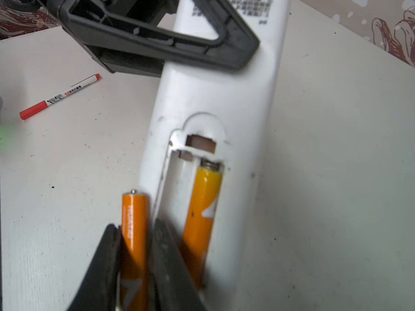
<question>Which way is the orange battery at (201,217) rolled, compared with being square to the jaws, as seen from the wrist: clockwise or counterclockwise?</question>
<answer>CW</answer>
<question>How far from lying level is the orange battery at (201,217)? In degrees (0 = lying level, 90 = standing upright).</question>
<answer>32 degrees</answer>
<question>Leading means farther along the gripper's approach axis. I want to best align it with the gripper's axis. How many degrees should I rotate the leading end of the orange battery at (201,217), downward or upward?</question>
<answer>turn it 56 degrees down</answer>
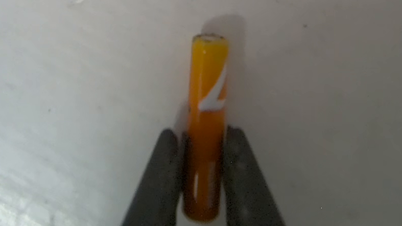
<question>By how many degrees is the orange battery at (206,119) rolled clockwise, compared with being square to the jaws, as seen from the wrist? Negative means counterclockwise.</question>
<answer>5</answer>
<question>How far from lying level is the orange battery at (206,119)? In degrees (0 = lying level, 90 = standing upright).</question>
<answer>1 degree</answer>
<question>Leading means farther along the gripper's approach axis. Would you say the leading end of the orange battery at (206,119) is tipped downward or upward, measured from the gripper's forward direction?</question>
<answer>up</answer>
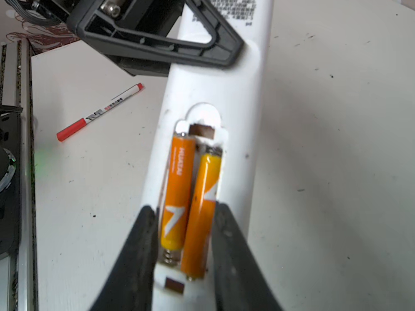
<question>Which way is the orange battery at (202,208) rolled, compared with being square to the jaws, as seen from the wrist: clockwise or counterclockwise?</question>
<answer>CW</answer>
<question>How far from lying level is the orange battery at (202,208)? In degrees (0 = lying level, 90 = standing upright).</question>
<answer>29 degrees</answer>
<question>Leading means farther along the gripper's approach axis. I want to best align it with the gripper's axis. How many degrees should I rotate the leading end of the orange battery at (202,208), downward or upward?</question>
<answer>turn it 45 degrees down</answer>
